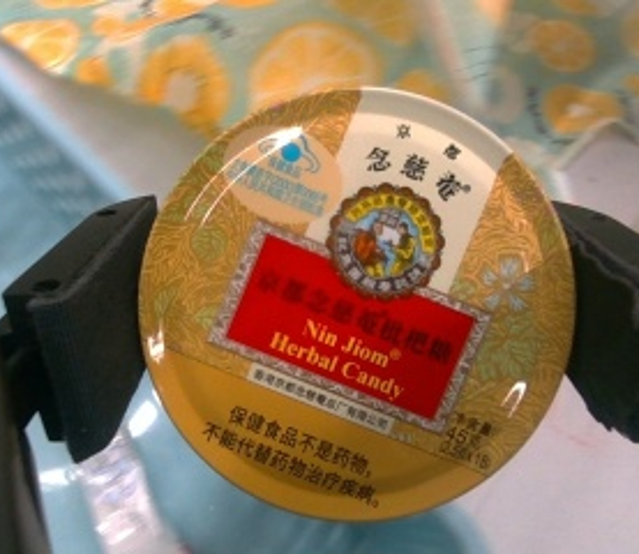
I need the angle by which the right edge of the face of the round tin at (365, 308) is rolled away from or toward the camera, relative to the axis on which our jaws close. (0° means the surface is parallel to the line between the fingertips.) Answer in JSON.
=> {"direction": "none", "degrees": 0}
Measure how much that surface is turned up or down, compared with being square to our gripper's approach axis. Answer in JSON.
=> {"direction": "up", "degrees": 14}
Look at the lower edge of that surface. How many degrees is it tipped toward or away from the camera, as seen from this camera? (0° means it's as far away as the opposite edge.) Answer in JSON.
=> {"direction": "away", "degrees": 7}
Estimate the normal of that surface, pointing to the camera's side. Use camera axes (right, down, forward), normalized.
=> (0.01, 0.06, -1.00)
